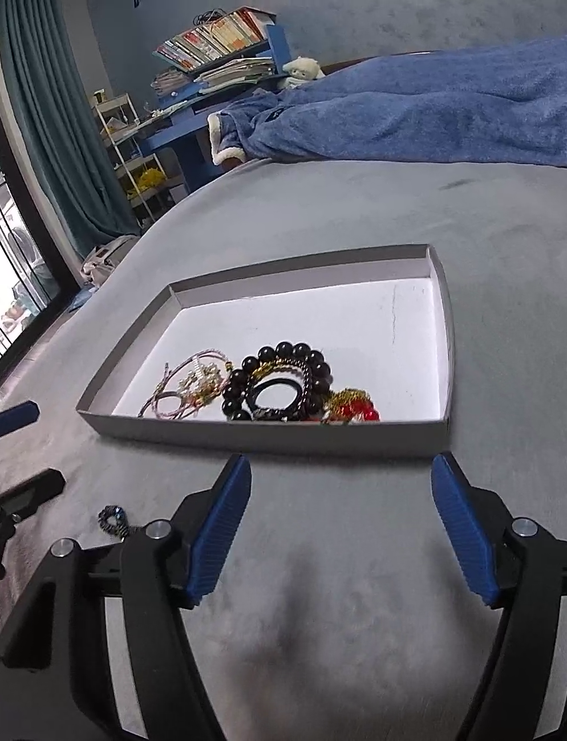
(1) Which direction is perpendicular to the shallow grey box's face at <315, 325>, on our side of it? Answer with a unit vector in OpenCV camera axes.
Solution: [-0.32, -0.69, -0.65]
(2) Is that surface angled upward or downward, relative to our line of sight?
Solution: up
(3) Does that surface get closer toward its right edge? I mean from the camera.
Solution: yes
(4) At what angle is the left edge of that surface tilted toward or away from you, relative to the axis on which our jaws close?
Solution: away by 13°
